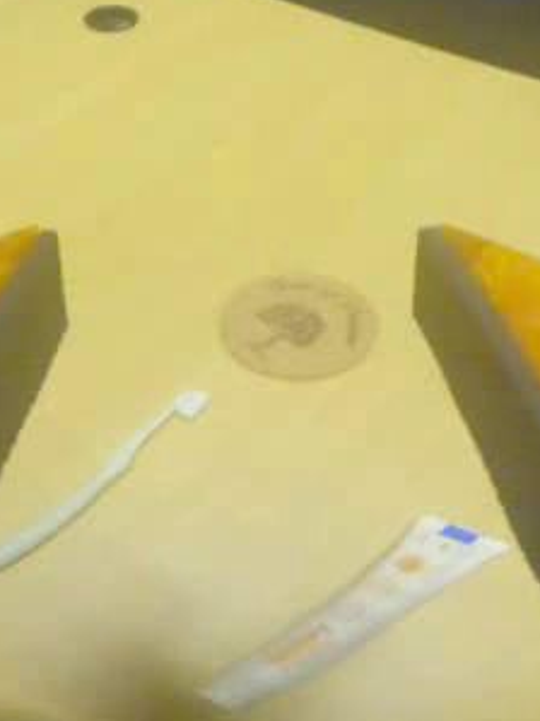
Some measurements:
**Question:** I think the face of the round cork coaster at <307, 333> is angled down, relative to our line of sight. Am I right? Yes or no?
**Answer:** No.

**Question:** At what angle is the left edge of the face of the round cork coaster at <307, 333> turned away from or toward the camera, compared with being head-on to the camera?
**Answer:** 6° toward.

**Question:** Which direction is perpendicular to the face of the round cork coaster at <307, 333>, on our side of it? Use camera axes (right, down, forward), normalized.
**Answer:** [0.05, -0.56, -0.83]

